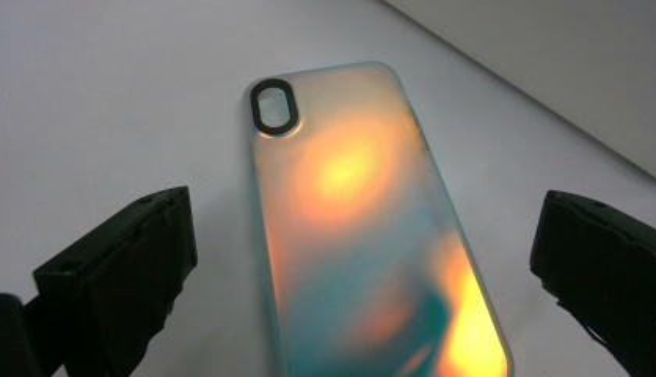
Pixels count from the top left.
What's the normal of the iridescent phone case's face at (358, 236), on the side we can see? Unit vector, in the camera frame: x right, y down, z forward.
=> (0.05, -0.43, -0.90)
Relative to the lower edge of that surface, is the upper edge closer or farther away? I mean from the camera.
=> farther away
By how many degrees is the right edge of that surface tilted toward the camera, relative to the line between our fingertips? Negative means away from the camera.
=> -3
